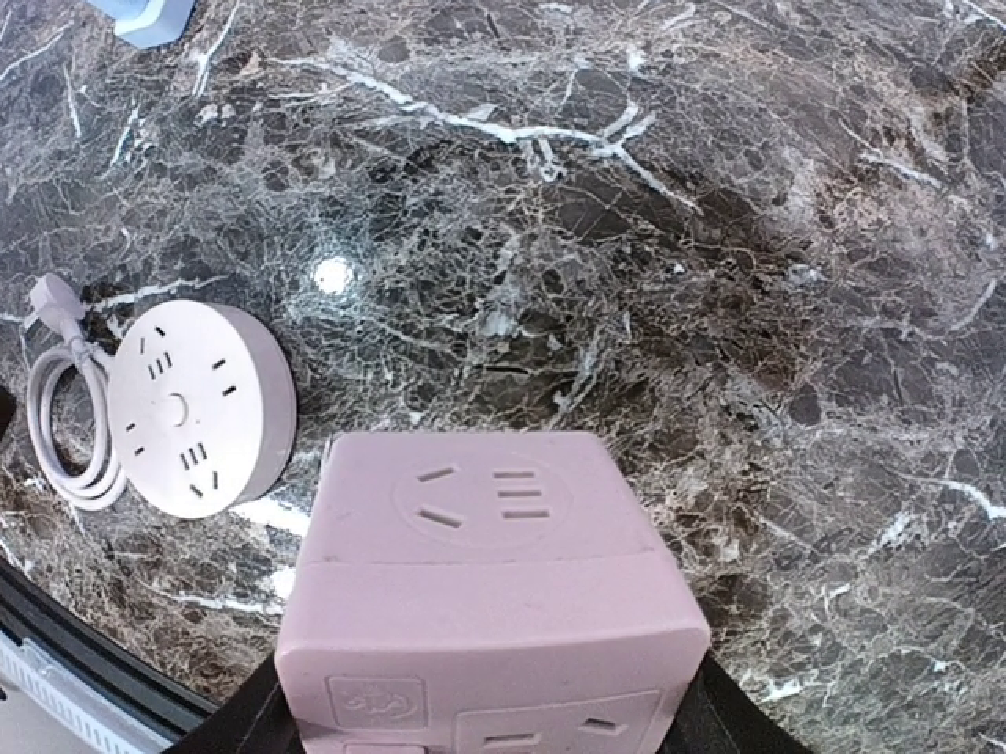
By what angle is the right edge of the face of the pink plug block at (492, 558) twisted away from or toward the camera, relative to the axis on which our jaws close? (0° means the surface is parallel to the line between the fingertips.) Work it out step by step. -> Normal (right, down, forward): (0.06, -0.91, -0.40)
Line between the fingertips: (1.00, -0.01, 0.02)
Result: 3° away
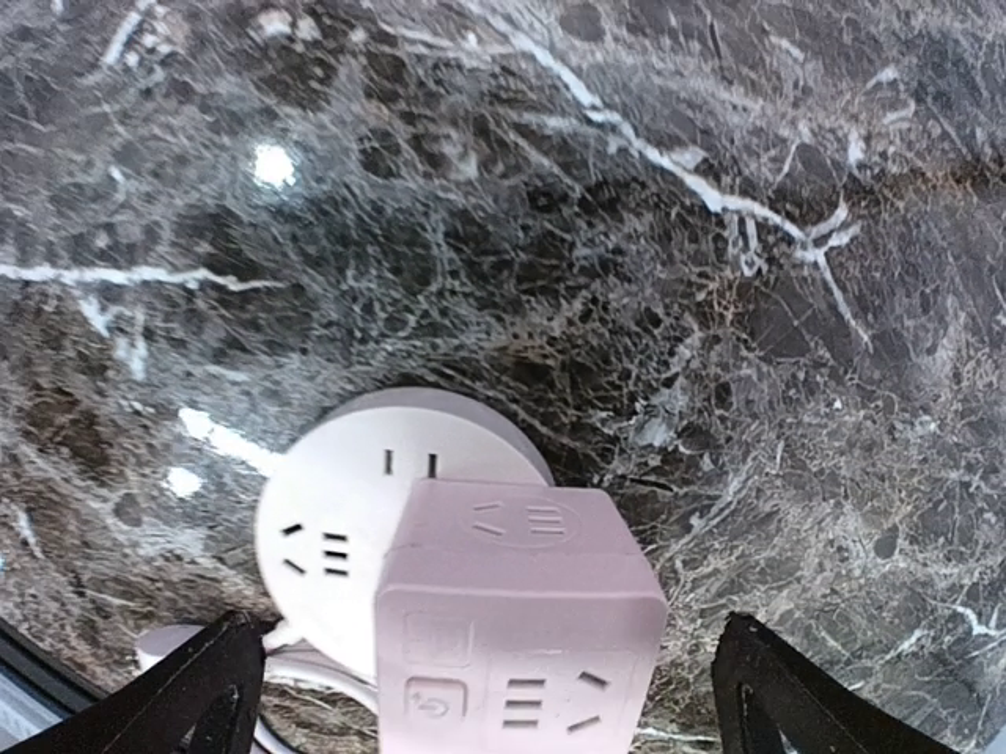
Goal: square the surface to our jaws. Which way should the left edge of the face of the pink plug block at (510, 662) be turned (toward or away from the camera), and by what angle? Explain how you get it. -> Normal (right, down, forward): (0.04, 0.14, -0.99)
Line between the fingertips: (1.00, -0.01, 0.02)
Result: Turn it 1° away from the camera
